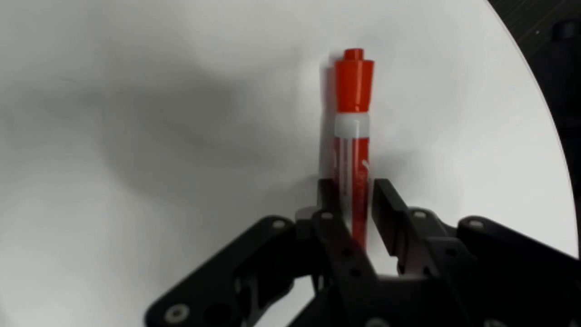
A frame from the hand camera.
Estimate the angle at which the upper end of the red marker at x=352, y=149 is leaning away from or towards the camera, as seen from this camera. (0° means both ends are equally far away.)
Towards by 8°

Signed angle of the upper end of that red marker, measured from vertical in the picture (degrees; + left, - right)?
1

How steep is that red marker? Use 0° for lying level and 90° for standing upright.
5°

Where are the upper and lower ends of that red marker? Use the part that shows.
x=350, y=48 and x=354, y=248

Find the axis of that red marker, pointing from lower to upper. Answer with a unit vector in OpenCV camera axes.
x=-0.05, y=-0.99, z=-0.16

